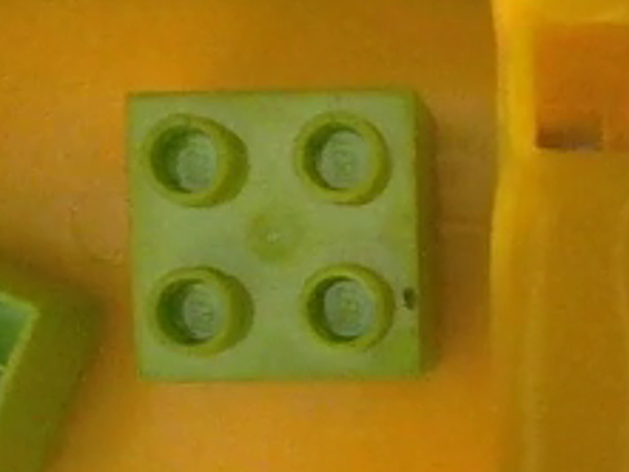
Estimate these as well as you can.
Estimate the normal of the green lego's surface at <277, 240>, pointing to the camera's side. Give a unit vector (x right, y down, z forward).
x=-0.21, y=0.00, z=-0.98
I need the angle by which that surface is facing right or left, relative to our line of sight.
14° left
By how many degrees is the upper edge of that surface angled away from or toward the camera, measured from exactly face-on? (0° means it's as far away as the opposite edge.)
0°
